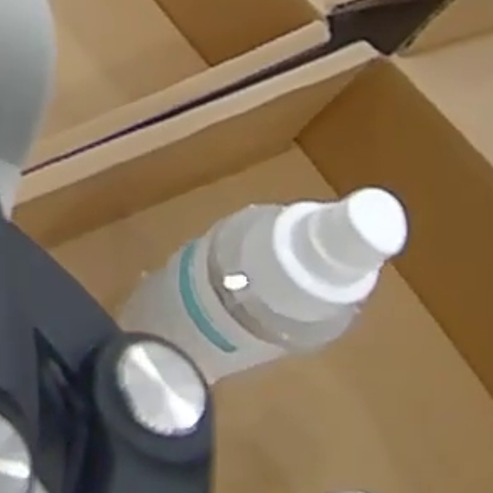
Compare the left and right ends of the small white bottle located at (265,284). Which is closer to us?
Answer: Right.
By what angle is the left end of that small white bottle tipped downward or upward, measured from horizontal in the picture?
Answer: Down by 25°.
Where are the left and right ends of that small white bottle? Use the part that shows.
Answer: (132,345) and (407,214)
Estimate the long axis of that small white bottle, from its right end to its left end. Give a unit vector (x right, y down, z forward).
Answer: x=-0.56, y=0.35, z=0.75
